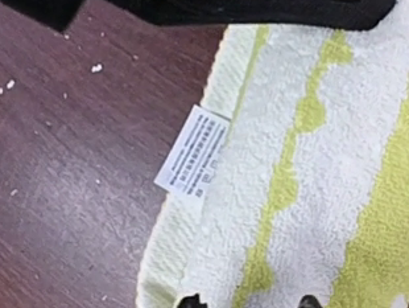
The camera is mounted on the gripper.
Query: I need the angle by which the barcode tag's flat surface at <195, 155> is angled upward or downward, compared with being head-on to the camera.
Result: up by 11°
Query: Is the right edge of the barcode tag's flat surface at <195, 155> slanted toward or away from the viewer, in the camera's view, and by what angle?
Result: toward by 31°
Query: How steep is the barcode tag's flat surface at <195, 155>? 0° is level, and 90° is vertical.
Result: 14°
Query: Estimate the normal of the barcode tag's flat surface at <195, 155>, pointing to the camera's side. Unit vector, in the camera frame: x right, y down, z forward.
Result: x=-0.49, y=-0.16, z=-0.86
